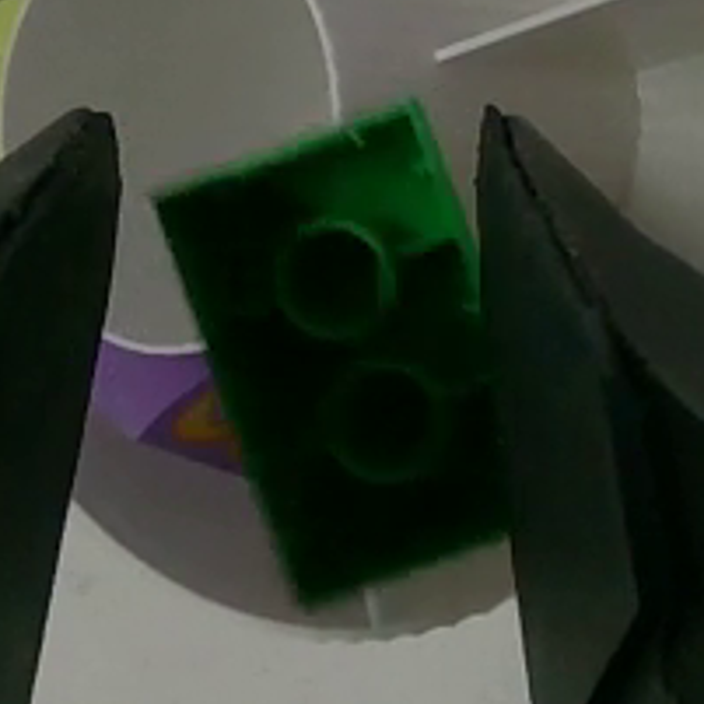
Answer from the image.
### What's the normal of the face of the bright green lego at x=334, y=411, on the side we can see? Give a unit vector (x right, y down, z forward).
(-0.01, 0.15, -0.99)

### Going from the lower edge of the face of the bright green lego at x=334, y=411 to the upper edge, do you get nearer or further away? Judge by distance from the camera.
nearer

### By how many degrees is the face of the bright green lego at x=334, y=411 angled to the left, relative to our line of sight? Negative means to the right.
2

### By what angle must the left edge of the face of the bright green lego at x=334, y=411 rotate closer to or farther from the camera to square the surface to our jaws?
turn it 1 degree closer to the camera

